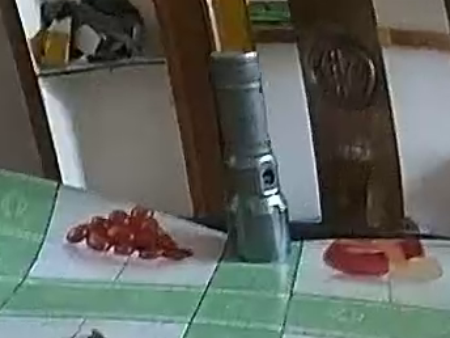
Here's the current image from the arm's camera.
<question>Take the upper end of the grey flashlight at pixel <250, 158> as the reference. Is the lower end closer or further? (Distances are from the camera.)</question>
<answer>Further</answer>
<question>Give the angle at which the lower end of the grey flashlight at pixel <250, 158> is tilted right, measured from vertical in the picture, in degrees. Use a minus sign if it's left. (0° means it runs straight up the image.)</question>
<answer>8</answer>
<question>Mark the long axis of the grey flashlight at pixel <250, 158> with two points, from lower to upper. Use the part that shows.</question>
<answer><263, 265> and <231, 52></answer>
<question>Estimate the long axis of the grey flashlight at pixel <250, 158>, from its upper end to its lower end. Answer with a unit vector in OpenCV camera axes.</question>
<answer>x=0.10, y=0.98, z=0.20</answer>
